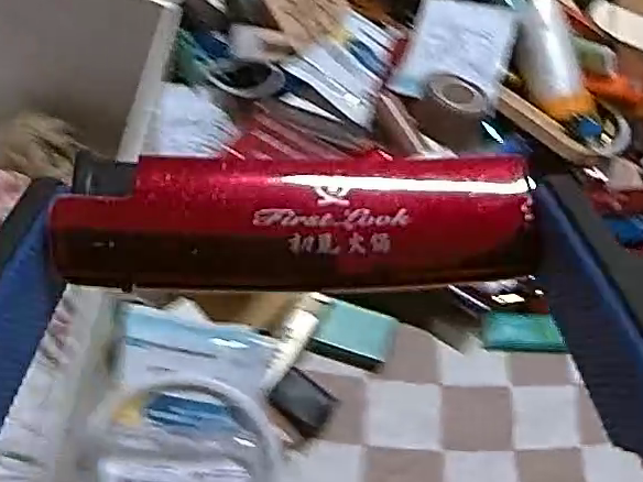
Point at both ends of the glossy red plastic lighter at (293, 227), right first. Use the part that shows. (536, 211) and (51, 223)
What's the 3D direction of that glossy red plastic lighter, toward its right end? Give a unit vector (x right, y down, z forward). x=0.99, y=-0.04, z=0.10
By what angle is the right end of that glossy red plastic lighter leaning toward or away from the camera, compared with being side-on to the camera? 4° away
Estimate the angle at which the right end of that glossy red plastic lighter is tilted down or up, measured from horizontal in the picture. 2° up
